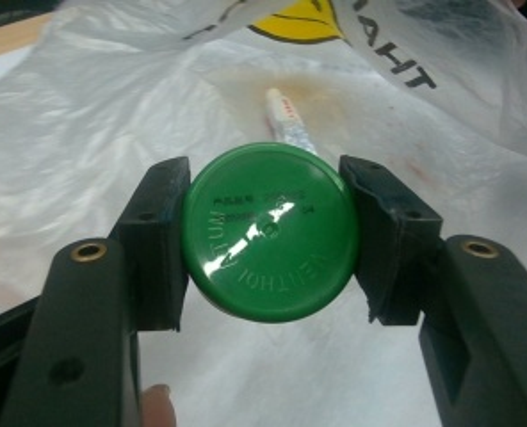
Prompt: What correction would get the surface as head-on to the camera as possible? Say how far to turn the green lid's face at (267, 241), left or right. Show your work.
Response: Normal (right, down, forward): x=0.08, y=-0.28, z=-0.96
Result: turn it 6° left

